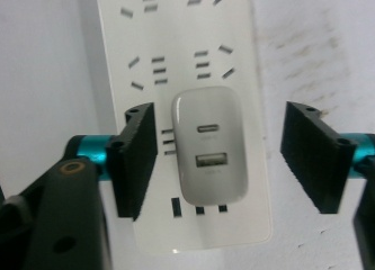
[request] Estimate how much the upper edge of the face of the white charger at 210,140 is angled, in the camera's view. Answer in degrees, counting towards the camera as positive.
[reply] 2
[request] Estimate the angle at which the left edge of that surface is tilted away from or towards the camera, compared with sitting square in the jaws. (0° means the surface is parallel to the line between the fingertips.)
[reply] towards by 1 degree
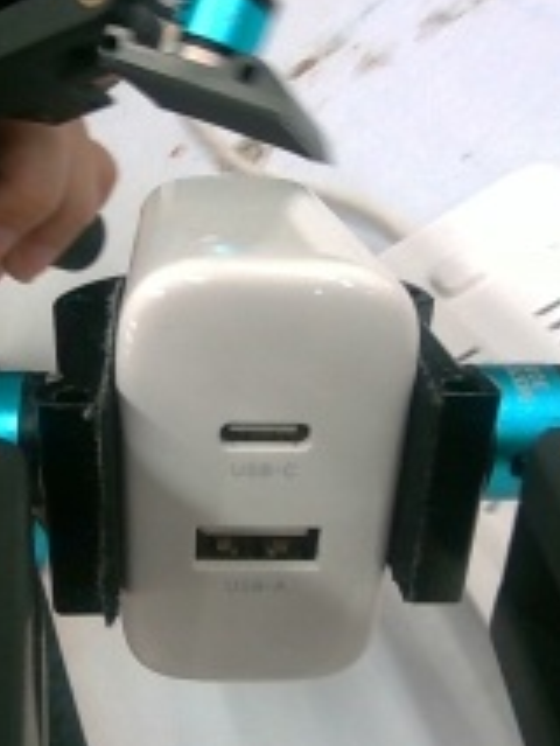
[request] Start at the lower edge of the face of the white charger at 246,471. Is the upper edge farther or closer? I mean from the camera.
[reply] closer
